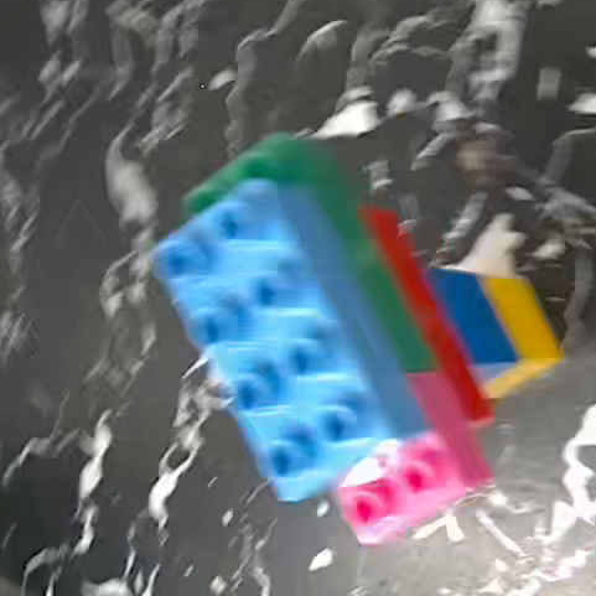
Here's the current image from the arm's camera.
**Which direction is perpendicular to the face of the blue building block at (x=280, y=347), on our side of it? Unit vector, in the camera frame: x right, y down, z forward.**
x=-0.57, y=-0.03, z=-0.82

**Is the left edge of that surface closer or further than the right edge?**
Further

